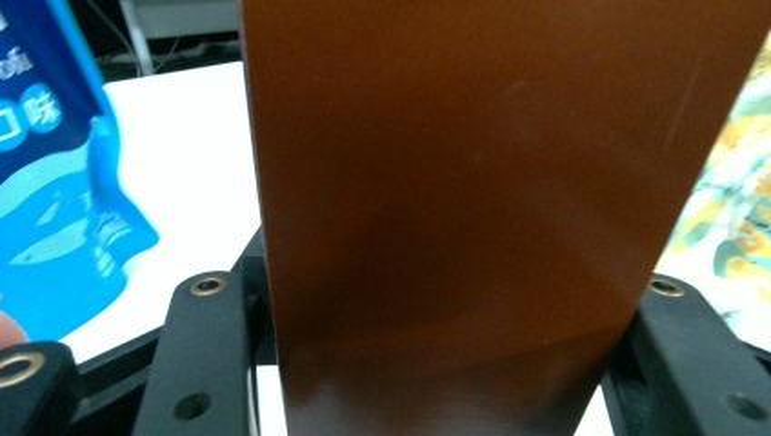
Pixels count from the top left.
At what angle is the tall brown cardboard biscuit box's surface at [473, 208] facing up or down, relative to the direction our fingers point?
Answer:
14° down
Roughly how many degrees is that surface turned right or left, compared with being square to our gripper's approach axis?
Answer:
2° right
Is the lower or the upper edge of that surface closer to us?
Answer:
Upper
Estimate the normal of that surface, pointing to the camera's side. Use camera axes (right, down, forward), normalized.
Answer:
(0.04, 0.53, -0.85)
